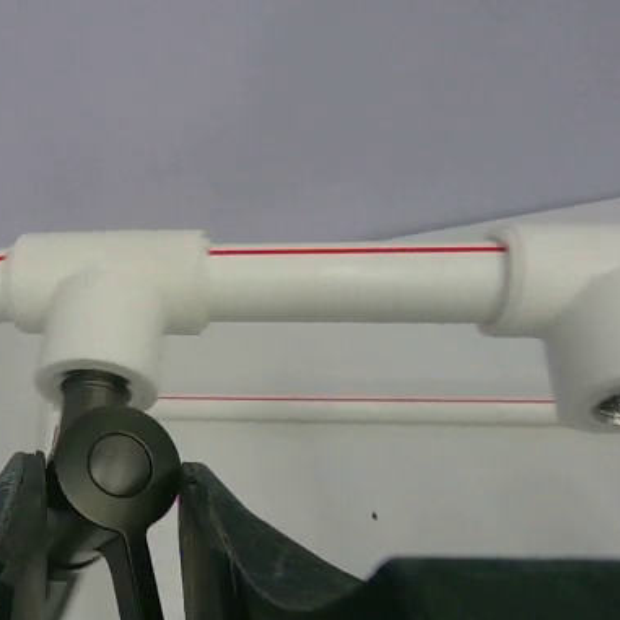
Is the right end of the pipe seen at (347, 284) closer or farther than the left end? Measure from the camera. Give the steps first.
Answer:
Ends: right (505, 283); left (207, 285)
Axis, left to right (right, down, forward): [0.99, 0.02, 0.11]
Result: farther
